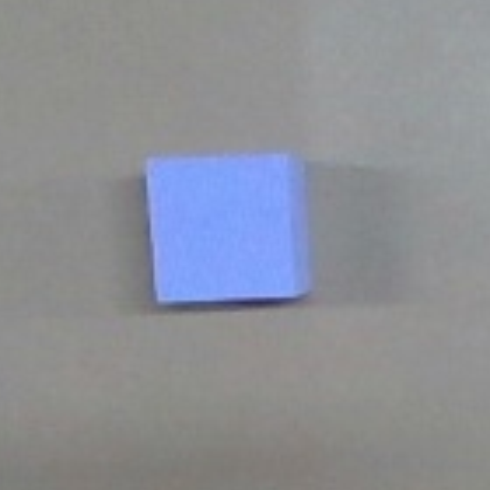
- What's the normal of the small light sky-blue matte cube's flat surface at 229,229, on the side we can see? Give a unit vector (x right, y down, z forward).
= [-0.17, 0.12, -0.98]
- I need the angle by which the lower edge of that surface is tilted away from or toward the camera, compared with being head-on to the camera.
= Away from the camera by 7 degrees
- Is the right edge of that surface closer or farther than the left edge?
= Closer
